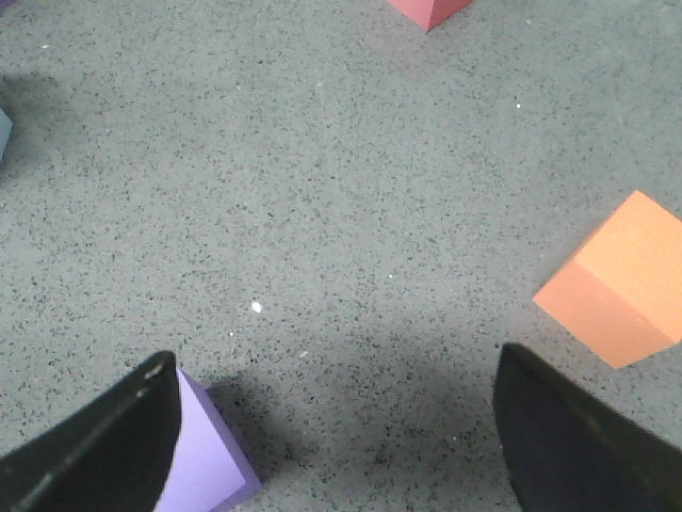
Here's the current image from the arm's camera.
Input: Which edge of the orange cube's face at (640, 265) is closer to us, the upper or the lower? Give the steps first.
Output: Normal (right, down, forward): (0.01, -0.42, -0.91)
Result: Lower
